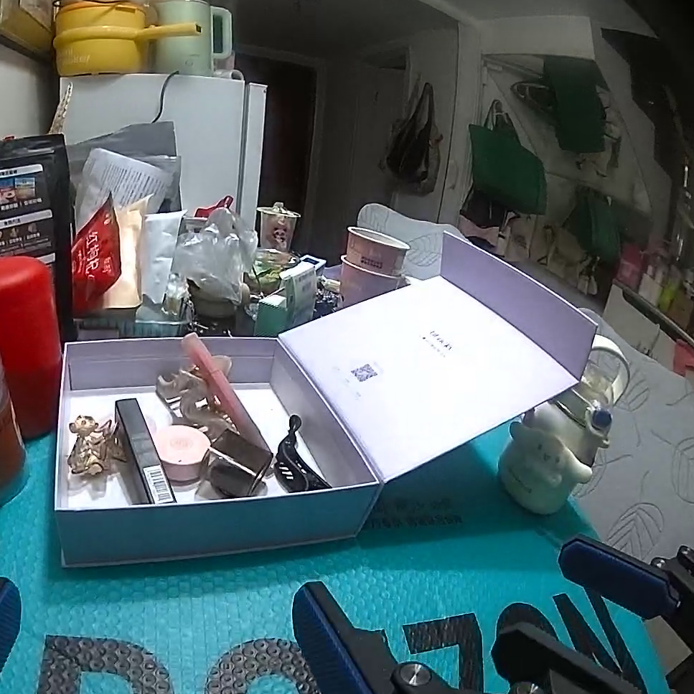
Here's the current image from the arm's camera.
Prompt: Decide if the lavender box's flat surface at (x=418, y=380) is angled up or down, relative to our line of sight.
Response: Up

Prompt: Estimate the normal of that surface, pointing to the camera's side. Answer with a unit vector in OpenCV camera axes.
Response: (-0.12, -0.81, -0.58)

